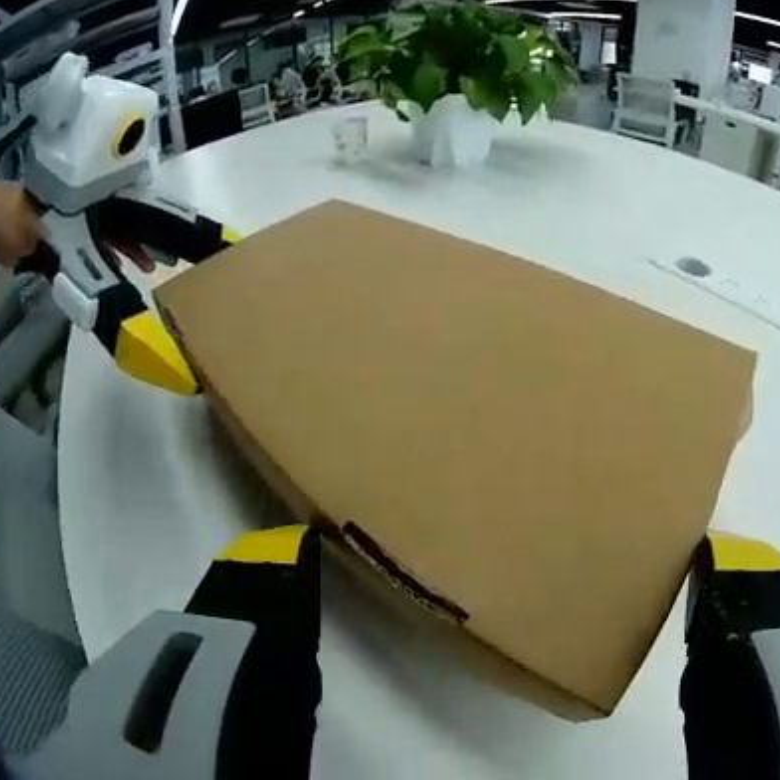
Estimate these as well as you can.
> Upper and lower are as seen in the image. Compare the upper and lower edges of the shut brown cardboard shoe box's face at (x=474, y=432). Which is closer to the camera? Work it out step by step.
Normal (right, down, forward): (-0.16, -0.70, -0.70)
Result: Lower
